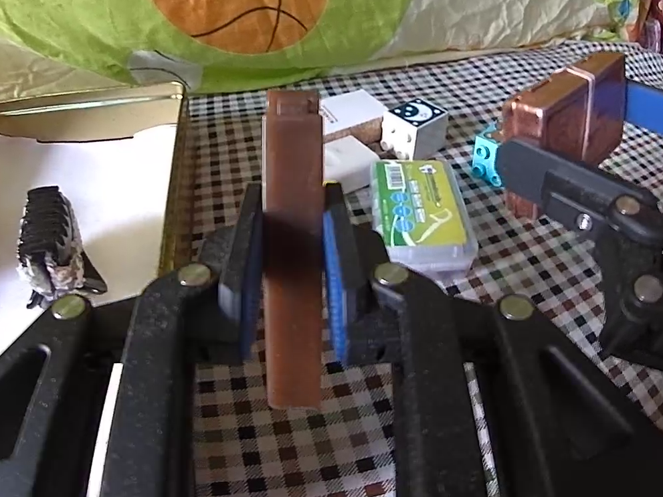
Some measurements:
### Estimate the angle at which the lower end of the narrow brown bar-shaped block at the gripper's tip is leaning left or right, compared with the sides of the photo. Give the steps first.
Ends: lower (292, 407); upper (292, 91)
Result: 0°

